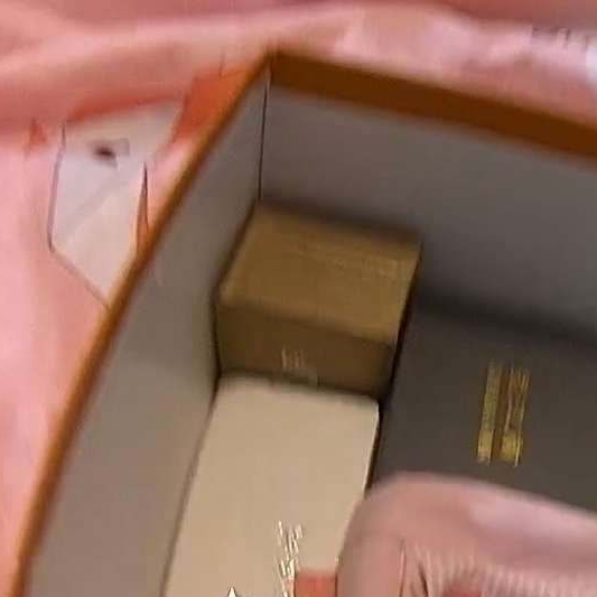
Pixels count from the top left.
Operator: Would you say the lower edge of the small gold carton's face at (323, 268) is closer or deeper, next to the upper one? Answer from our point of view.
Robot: Closer.
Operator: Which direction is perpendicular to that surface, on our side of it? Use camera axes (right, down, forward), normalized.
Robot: [0.04, -0.60, -0.80]
